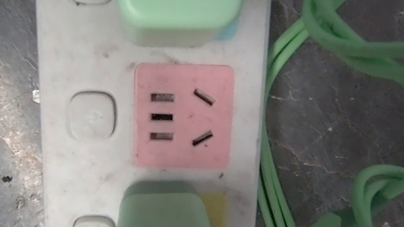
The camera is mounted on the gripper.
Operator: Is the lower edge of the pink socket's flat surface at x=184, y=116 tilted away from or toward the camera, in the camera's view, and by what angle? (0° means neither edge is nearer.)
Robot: 8° away
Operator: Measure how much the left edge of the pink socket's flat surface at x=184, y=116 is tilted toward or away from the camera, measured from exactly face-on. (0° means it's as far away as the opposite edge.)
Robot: 5° toward
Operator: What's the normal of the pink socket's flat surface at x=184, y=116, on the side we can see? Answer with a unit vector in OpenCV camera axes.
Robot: (0.14, 0.13, -0.98)
